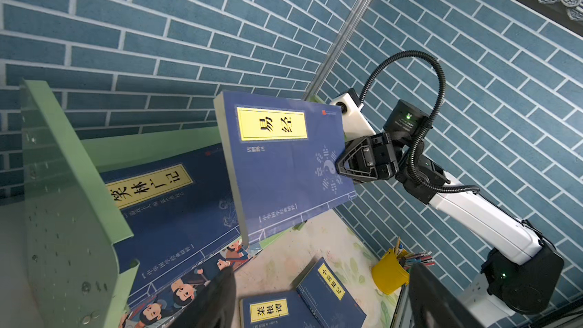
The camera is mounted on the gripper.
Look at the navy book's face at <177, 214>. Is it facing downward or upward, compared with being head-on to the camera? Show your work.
Normal (right, down, forward): x=0.52, y=-0.59, z=-0.62
Result: up
